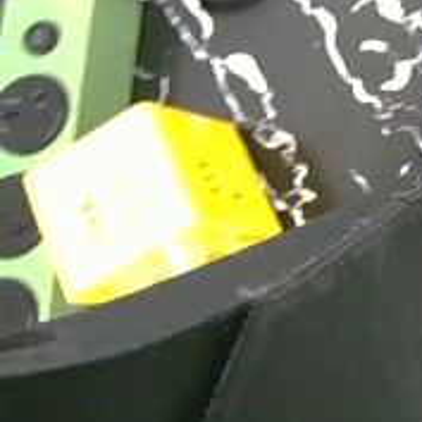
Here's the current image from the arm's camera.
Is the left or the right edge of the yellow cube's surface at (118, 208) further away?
left
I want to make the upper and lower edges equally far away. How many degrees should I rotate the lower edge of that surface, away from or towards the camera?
turn it 9 degrees away from the camera
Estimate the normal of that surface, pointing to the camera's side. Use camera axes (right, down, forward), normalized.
[-0.59, -0.11, -0.80]
